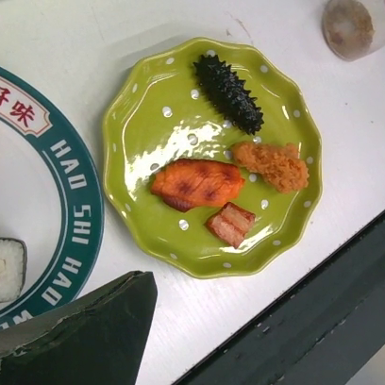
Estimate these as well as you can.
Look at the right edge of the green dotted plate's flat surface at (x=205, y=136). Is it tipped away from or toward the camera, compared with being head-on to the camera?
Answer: away from the camera
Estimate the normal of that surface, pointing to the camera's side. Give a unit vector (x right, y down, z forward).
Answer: x=0.33, y=-0.02, z=-0.94
